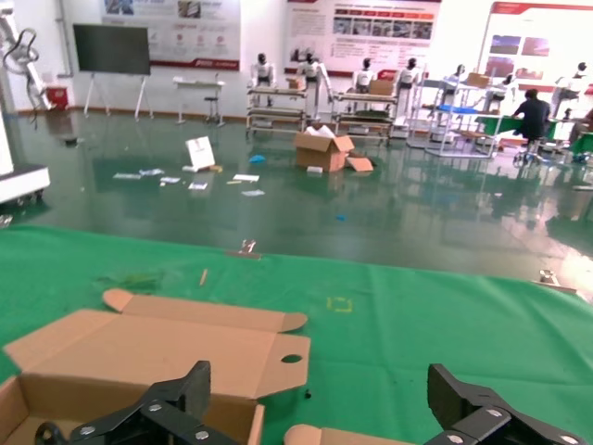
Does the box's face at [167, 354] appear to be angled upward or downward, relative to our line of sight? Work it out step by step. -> Normal (right, down, forward): (0.08, -0.99, -0.09)
Result: Upward.
